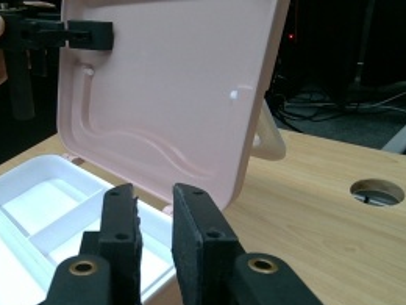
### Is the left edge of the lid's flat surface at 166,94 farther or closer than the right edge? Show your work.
Normal (right, down, forward): x=-0.59, y=0.08, z=-0.80
Result: Farther.

